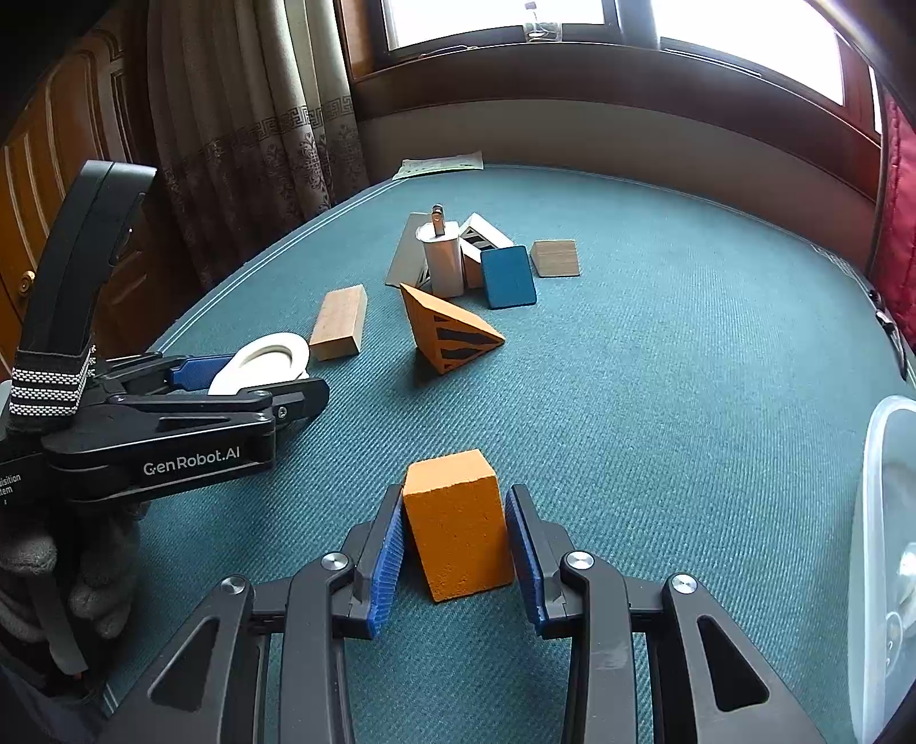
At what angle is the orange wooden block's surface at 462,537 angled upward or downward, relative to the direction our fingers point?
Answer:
12 deg up
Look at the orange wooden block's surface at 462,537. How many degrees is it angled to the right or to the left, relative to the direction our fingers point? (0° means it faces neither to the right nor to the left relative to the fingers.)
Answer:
6 deg right
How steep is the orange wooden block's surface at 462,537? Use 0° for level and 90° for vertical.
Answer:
45 deg
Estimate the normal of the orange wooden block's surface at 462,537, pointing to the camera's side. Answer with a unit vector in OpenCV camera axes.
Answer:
[0.10, -0.03, -0.99]
